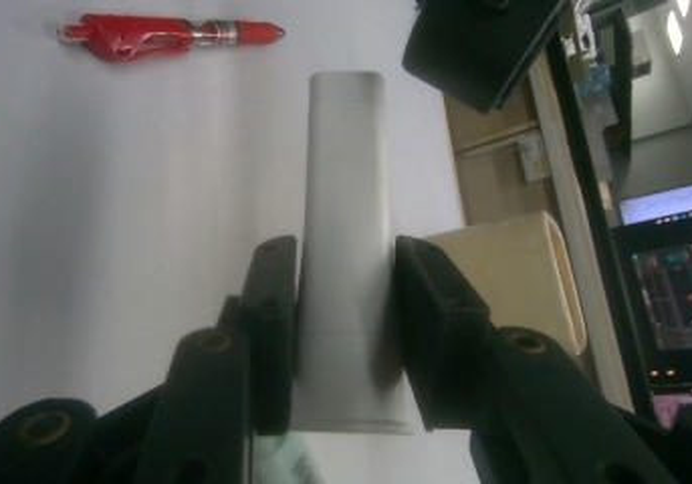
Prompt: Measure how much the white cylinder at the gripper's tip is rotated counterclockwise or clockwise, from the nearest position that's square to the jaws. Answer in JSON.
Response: {"direction": "clockwise", "degrees": 2}

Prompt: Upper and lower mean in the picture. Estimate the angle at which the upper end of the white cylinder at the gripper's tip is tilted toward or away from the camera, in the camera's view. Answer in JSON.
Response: {"direction": "away", "degrees": 21}

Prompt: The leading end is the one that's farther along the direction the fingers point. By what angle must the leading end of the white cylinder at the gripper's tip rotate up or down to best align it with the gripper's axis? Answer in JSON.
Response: {"turn": "down", "degrees": 53}

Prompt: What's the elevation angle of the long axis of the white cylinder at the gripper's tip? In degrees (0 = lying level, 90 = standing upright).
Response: 2 deg

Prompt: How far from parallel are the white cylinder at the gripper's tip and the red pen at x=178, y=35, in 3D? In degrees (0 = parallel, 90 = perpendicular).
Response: 49 deg

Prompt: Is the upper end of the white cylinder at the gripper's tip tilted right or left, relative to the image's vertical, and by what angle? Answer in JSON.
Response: {"direction": "none", "degrees": 0}

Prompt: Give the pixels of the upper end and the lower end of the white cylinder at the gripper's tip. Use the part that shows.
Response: x=345, y=72 and x=347, y=431

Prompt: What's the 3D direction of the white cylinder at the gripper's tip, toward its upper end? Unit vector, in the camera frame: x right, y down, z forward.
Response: (0.00, -0.95, 0.33)

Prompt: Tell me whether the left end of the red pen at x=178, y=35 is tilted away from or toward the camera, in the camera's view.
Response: toward

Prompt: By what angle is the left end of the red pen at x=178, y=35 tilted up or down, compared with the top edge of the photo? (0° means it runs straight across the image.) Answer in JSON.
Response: {"direction": "down", "degrees": 2}

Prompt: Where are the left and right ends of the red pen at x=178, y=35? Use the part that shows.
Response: x=61, y=40 and x=283, y=31

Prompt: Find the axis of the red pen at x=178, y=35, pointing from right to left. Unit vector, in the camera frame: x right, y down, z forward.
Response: (-0.37, 0.40, -0.84)

